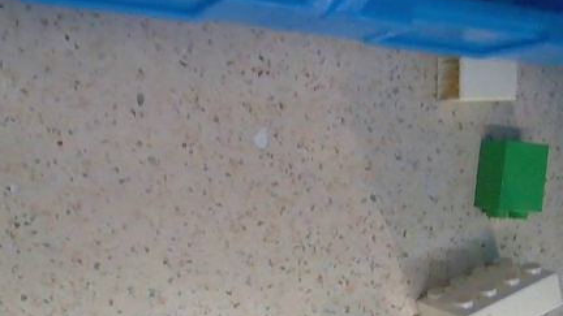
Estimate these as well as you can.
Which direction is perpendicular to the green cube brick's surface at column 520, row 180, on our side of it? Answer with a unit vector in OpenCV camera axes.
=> [0.50, 0.02, -0.87]
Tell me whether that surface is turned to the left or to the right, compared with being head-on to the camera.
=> right
